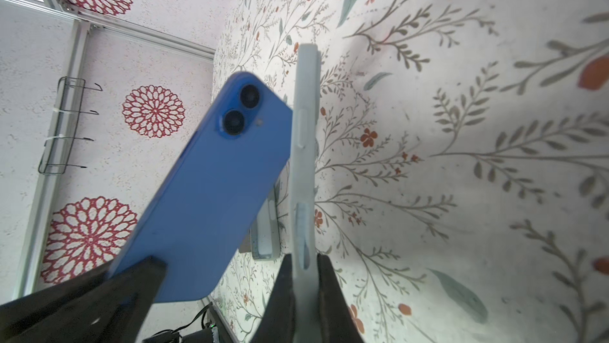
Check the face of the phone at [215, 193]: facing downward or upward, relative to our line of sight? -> downward
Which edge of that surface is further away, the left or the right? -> the right edge
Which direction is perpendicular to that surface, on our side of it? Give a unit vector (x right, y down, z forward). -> x=0.57, y=0.40, z=-0.72
